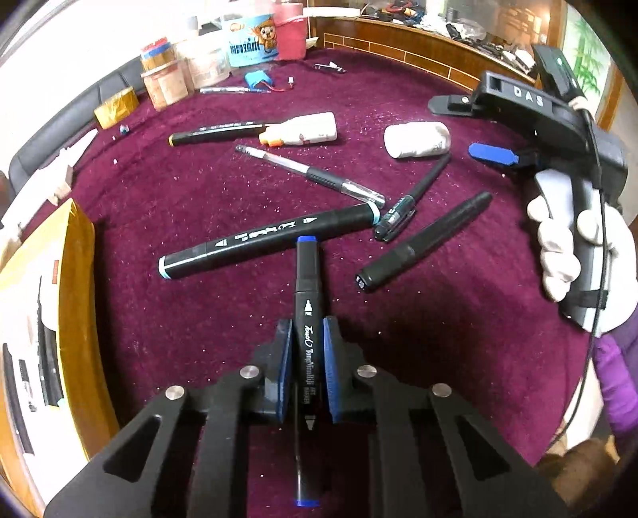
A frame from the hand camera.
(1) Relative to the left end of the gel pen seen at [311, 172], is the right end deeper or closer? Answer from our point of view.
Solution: closer
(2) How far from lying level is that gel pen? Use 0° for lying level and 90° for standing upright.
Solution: 1°
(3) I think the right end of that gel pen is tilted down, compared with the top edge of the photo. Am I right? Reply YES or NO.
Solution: YES
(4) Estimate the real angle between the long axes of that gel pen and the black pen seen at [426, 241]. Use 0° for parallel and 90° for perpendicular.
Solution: 67°
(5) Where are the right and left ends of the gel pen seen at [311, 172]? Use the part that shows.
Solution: [384, 204] and [236, 146]
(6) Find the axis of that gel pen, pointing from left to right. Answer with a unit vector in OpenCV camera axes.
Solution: x=0.83, y=0.47, z=-0.30
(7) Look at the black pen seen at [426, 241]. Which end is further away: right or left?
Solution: right
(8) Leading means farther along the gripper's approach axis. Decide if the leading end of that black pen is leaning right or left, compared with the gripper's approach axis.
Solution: right
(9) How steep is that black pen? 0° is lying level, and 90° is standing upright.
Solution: 0°
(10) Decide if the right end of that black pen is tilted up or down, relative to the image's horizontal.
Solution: up
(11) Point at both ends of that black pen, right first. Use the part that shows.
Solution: [490, 192] and [358, 287]
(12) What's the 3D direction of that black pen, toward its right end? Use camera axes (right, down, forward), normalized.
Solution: x=0.84, y=-0.47, z=0.28
